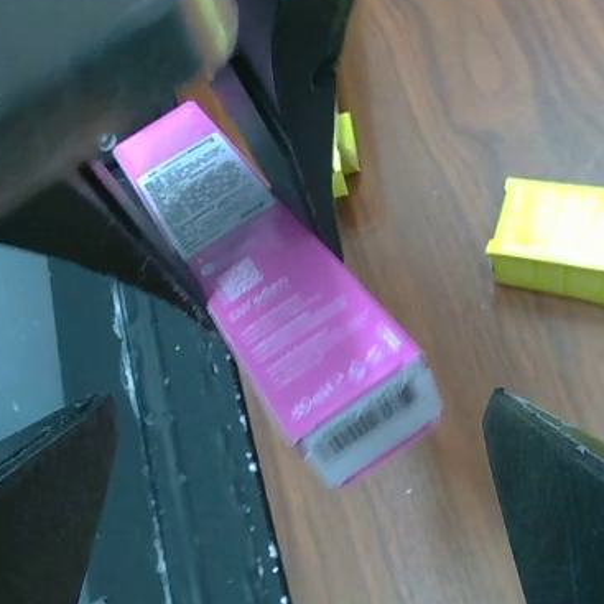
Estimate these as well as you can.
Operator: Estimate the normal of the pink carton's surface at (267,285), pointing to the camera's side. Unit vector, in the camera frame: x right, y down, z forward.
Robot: [-0.34, -0.59, -0.74]
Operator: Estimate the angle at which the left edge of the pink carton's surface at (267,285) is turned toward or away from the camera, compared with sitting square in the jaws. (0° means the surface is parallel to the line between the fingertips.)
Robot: 20 degrees away from the camera
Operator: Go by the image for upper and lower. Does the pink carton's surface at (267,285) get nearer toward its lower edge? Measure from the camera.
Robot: yes
